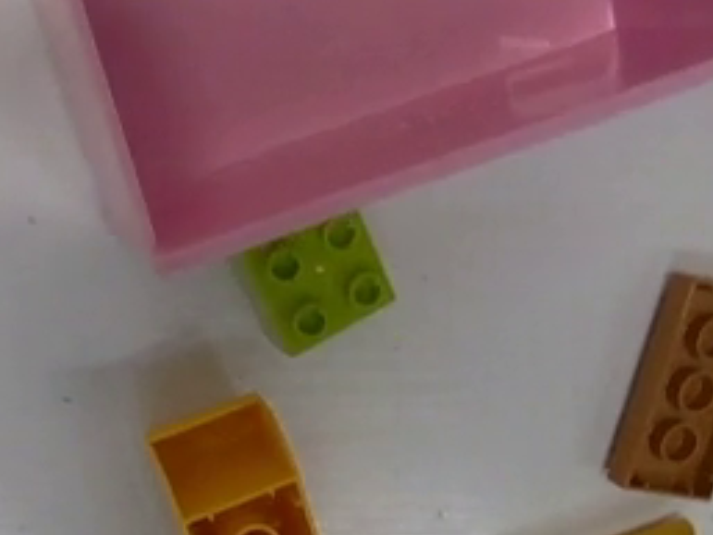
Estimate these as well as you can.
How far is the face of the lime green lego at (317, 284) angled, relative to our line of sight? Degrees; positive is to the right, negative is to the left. 18
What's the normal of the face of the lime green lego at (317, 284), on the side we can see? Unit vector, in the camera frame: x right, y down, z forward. [0.34, 0.11, -0.93]
